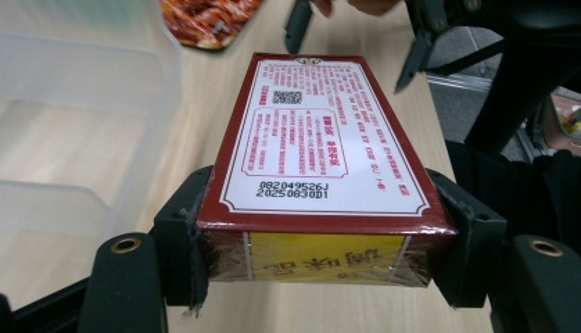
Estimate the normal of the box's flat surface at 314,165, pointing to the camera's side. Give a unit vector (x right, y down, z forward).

[0.02, -0.74, -0.68]

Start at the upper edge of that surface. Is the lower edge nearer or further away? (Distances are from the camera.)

nearer

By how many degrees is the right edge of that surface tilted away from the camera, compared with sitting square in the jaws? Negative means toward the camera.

0

